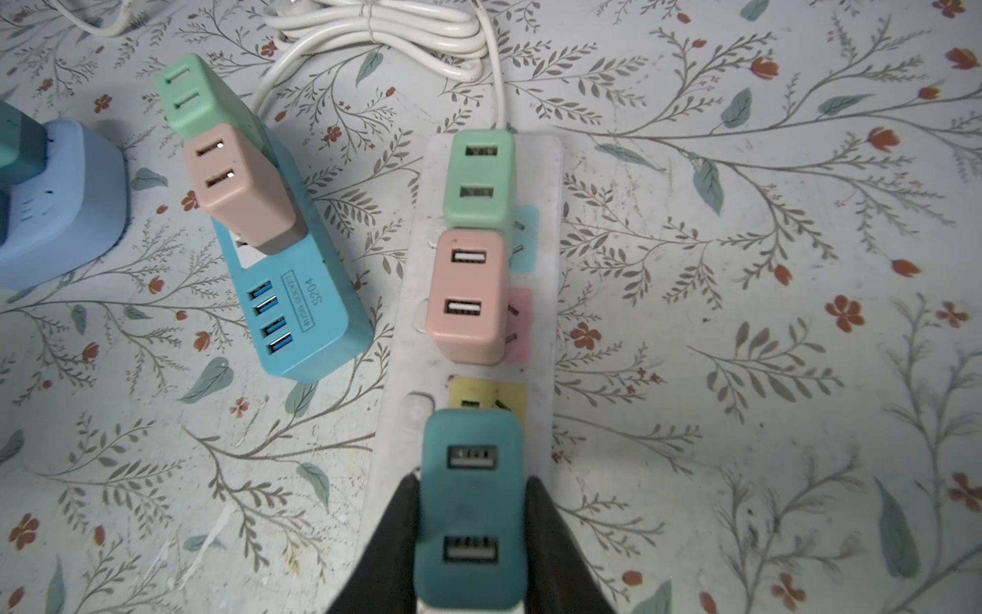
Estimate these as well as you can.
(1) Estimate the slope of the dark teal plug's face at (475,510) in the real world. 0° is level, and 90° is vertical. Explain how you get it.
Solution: Normal (right, down, forward): x=0.03, y=-0.33, z=-0.94
Up: x=-0.07, y=-0.28, z=-0.96
Result: 6 deg
